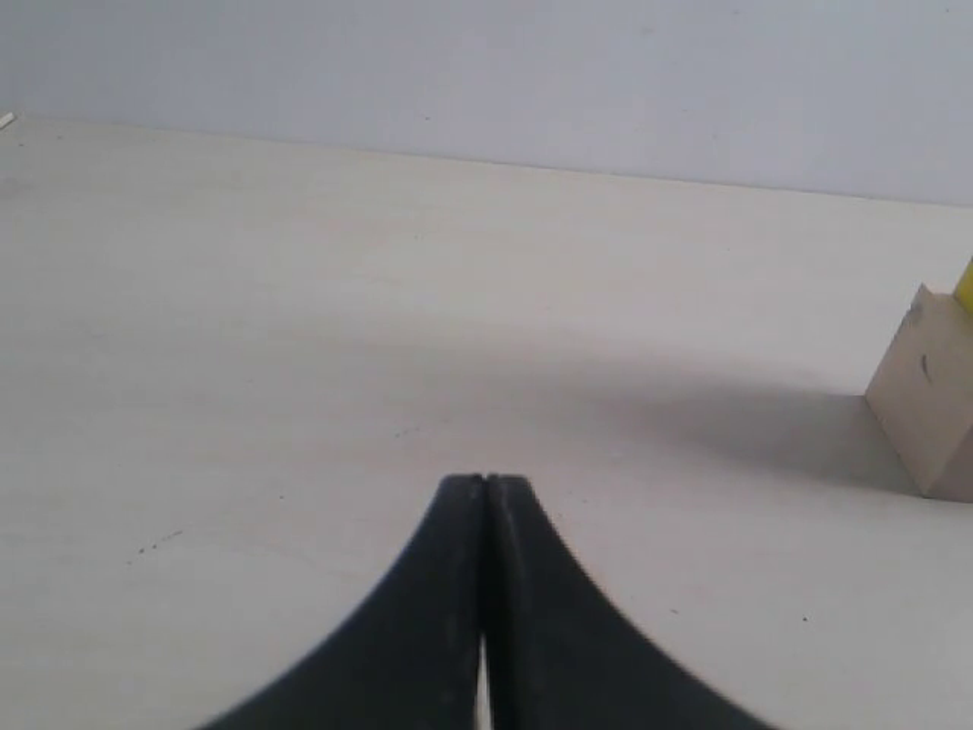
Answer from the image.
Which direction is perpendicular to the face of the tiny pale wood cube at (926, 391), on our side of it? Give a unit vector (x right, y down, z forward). (-0.99, -0.09, -0.04)
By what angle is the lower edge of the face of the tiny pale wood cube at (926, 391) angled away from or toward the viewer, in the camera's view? toward by 8°
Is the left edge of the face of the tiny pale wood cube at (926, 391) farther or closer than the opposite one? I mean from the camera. farther
